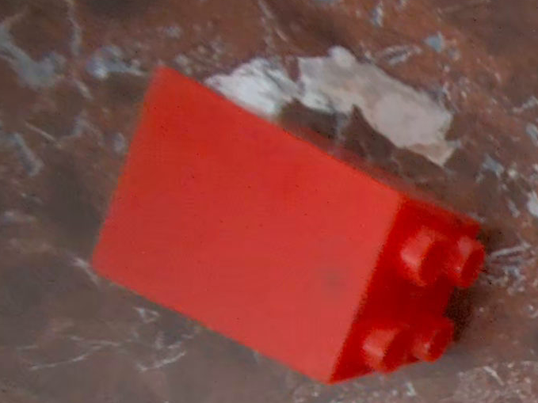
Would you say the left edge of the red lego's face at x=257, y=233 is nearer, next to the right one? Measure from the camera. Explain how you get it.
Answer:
Normal (right, down, forward): x=-0.59, y=-0.09, z=-0.80
Result: no
